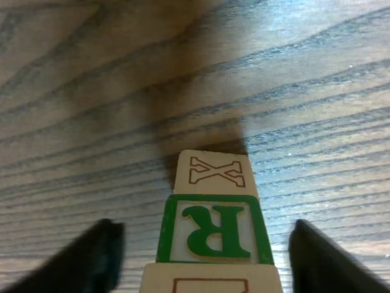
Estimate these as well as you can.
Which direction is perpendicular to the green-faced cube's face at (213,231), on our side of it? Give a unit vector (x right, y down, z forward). (0.00, -0.88, -0.47)
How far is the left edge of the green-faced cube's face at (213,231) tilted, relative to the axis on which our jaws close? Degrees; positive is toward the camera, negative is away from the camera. 0
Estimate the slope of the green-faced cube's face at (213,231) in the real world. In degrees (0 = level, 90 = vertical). 88°
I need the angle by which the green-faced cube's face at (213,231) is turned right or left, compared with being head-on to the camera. 3° right
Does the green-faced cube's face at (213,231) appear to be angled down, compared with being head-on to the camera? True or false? false
